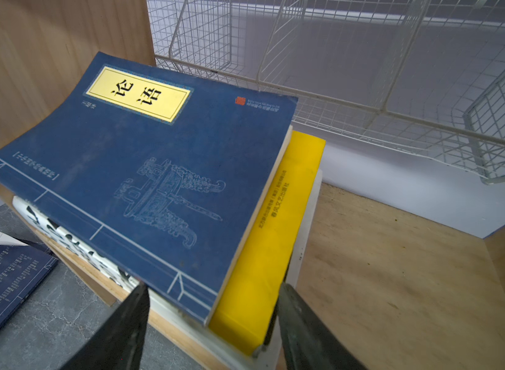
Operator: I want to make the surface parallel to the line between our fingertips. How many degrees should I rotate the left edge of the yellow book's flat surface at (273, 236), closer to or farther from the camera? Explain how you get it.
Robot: Normal (right, down, forward): x=0.11, y=-0.60, z=-0.79
Line between the fingertips: x=0.98, y=-0.01, z=0.20
Result: Turn it 3 degrees closer to the camera.
